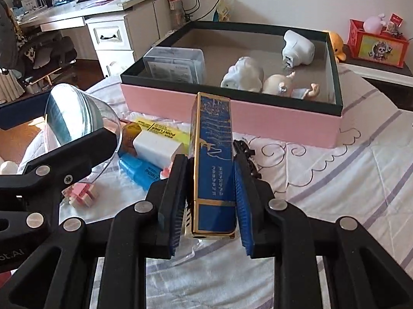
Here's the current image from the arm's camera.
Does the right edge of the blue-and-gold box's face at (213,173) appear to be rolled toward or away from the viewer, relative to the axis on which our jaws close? away
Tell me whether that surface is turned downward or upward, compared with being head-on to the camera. up
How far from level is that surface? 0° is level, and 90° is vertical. 30°
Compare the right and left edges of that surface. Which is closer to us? left
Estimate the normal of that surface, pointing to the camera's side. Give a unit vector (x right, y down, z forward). x=0.36, y=-0.42, z=-0.83
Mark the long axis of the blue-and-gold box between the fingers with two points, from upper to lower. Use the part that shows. (208,92) and (215,236)
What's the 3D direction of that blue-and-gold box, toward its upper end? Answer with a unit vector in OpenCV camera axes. x=-0.03, y=-0.90, z=0.44
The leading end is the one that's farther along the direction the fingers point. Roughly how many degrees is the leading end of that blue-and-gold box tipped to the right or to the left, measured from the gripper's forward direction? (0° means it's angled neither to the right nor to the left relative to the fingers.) 2° left
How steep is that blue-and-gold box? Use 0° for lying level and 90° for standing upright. 15°
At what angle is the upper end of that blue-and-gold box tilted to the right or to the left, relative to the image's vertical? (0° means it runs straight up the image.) 3° left
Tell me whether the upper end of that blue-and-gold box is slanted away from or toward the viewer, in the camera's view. away
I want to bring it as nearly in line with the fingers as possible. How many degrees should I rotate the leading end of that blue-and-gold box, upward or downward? turn it 37° down
